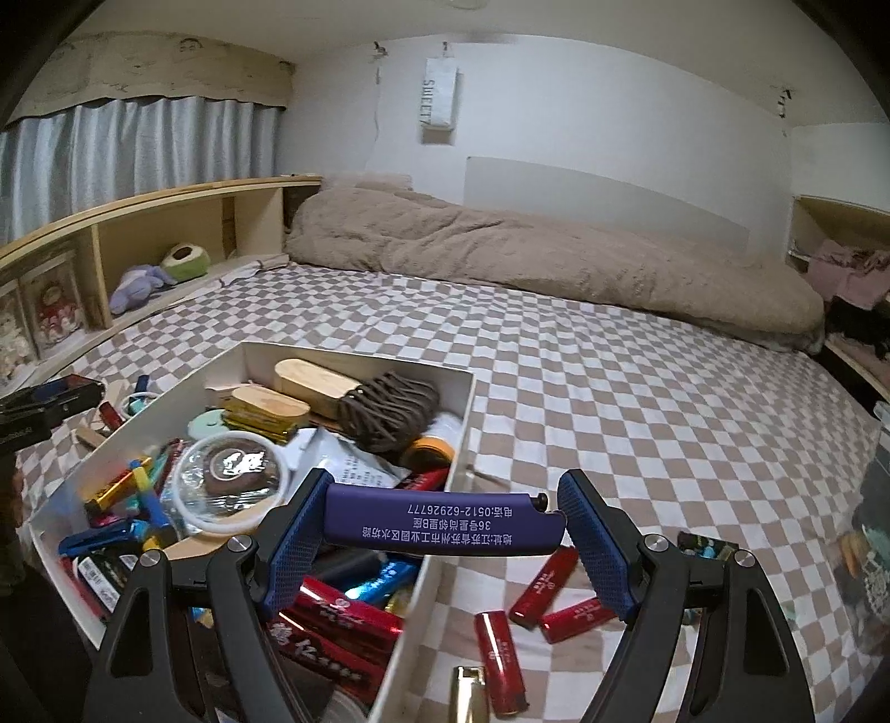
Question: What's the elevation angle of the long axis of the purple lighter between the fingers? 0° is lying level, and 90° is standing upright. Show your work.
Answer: Ends: right (565,525); left (324,512)
Axis, left to right (right, down, forward): [1.00, 0.05, -0.02]
Up: [0.05, -0.88, -0.47]
Result: 1°

